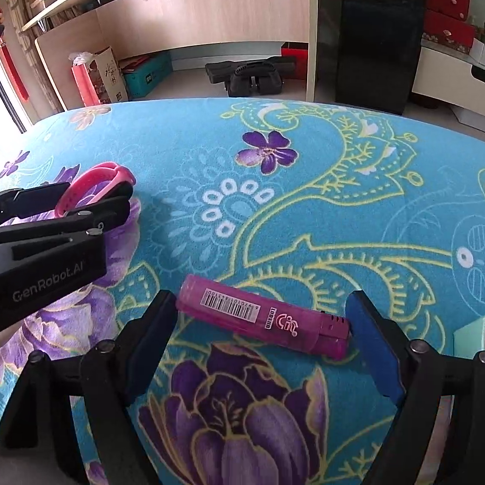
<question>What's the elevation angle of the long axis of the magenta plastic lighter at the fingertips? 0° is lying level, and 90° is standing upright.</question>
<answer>8 degrees</answer>
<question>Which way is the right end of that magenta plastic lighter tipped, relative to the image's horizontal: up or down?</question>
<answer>down</answer>
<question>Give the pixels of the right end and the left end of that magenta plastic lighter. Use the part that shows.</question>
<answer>[350, 341] and [180, 289]</answer>
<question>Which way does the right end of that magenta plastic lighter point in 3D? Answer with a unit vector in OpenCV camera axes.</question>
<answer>x=0.94, y=0.29, z=-0.16</answer>
